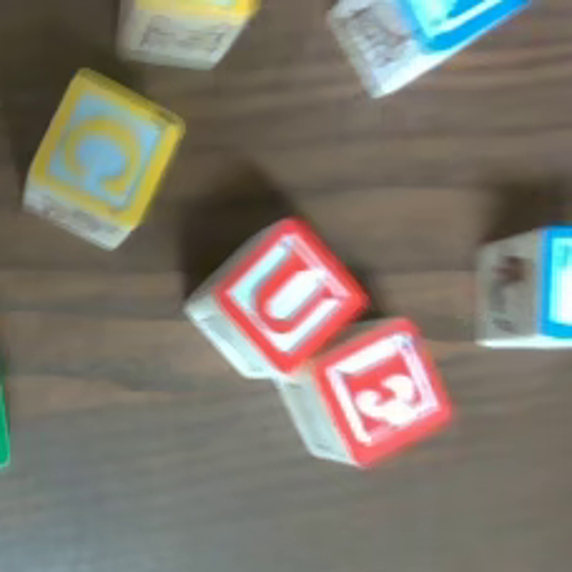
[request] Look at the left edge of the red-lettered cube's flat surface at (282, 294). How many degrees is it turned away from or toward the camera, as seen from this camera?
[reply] Toward the camera by 20°.
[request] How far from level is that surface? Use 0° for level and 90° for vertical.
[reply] 1°.
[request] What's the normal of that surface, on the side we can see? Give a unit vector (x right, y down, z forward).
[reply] (0.34, -0.12, -0.93)
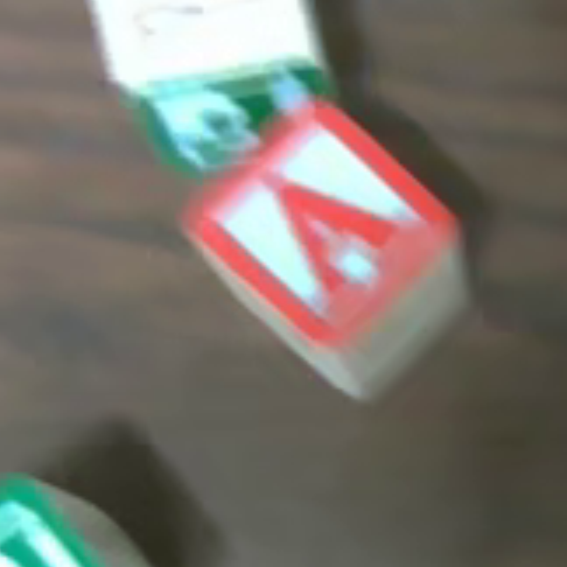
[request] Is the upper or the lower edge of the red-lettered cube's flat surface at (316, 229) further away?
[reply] The upper edge.
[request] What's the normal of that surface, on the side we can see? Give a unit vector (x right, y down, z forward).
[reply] (-0.19, -0.31, -0.93)
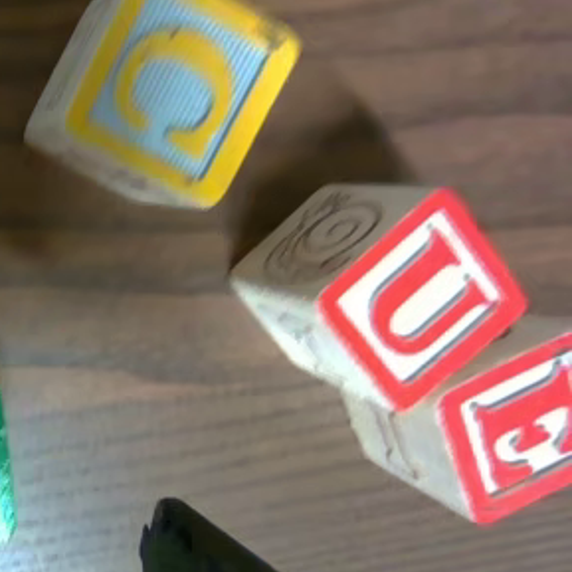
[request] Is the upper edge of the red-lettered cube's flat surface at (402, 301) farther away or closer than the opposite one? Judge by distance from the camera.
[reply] Closer.
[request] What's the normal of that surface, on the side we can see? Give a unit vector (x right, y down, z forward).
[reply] (0.52, 0.16, -0.84)
